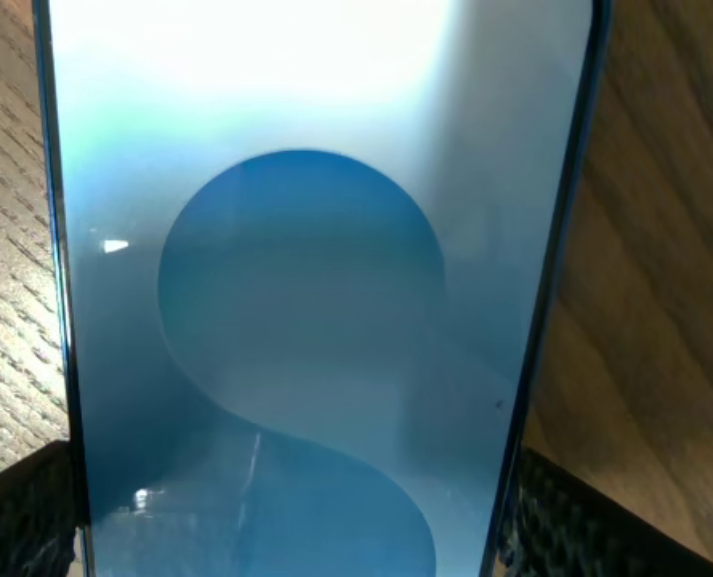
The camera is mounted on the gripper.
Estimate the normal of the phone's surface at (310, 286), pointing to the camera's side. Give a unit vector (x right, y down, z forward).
[0.13, 0.27, -0.95]

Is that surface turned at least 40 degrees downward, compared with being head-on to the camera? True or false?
False.

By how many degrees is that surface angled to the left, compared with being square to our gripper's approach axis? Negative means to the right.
-1

